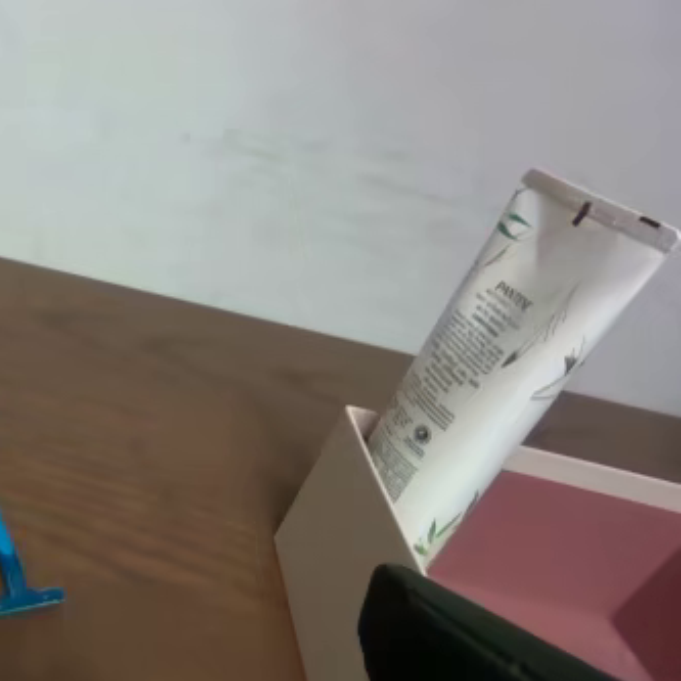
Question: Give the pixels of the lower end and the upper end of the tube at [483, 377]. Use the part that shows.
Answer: [380, 539] and [603, 189]

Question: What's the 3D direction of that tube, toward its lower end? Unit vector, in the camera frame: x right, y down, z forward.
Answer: x=-0.40, y=0.87, z=0.29

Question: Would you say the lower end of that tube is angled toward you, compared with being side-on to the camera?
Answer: No

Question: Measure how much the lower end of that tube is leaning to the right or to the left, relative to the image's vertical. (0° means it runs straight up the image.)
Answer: Left by 33°

